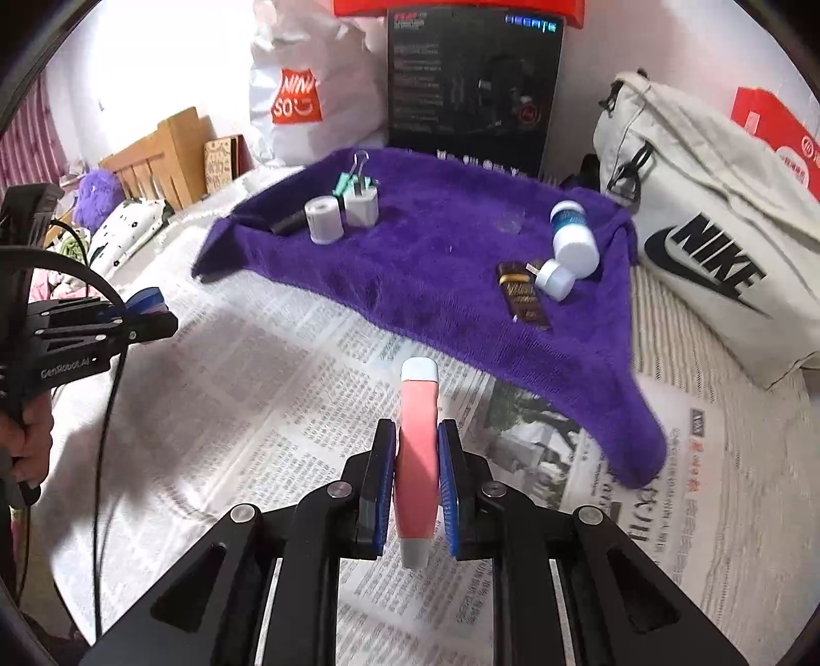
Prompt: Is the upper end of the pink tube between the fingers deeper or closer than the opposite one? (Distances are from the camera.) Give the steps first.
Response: Ends: upper 418,357; lower 415,568
Axis, lower to upper (right, down, forward): [0.03, -0.81, 0.59]
Result: Deeper.

